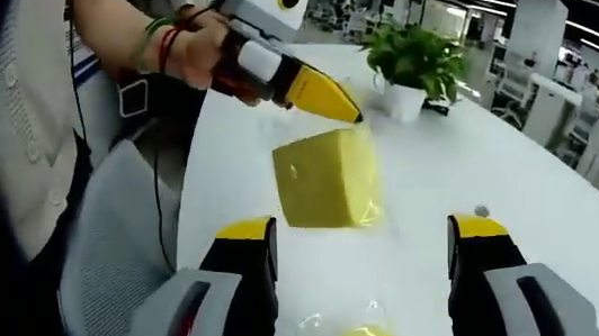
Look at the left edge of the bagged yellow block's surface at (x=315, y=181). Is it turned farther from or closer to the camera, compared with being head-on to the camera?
Farther.
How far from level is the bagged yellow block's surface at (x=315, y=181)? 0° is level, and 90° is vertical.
71 degrees.
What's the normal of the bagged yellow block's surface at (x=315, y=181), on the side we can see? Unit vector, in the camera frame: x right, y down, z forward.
[-0.75, 0.12, -0.65]
